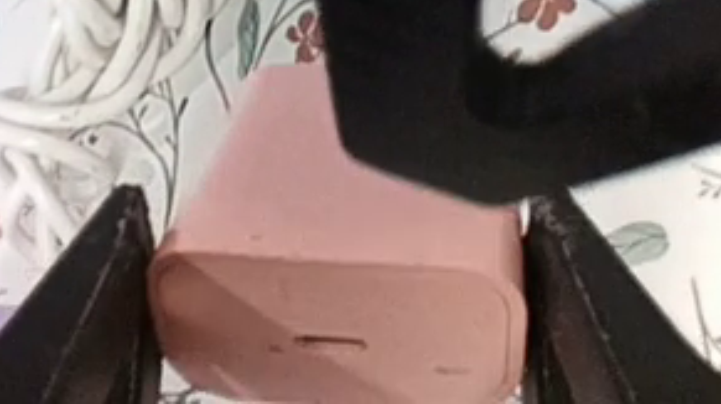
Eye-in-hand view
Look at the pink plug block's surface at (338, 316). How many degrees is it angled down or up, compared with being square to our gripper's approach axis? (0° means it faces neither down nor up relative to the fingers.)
up by 18 degrees
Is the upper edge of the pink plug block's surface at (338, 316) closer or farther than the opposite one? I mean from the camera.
closer
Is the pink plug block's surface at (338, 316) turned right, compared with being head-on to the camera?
no
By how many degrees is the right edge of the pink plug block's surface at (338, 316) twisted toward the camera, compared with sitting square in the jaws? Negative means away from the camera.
10
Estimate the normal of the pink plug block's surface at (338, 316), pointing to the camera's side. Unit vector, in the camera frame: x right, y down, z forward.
(-0.14, 0.55, -0.82)
